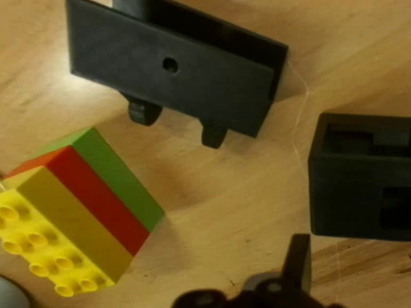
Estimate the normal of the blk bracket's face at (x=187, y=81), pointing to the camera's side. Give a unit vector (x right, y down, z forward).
x=-0.30, y=0.51, z=-0.80
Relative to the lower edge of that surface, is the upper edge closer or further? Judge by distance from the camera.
closer
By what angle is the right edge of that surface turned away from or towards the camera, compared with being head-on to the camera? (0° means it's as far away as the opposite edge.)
22 degrees towards the camera
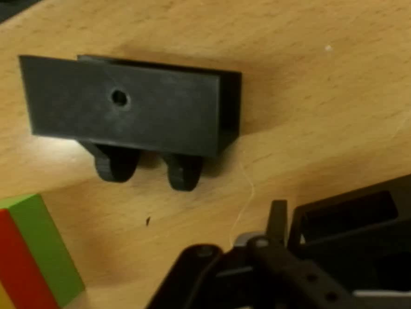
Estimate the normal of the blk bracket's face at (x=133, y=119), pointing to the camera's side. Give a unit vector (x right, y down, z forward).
x=-0.31, y=0.32, z=-0.90
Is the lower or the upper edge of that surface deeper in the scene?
the lower edge
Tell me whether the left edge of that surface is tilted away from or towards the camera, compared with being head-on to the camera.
away from the camera
